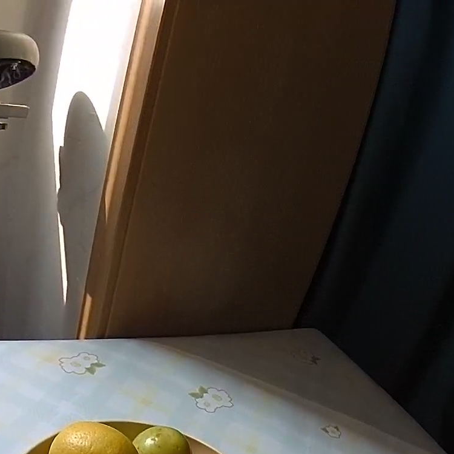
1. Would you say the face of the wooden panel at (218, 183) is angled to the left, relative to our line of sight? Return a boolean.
false
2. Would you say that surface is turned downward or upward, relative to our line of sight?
down
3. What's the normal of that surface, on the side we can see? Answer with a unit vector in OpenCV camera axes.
x=0.53, y=0.36, z=-0.77
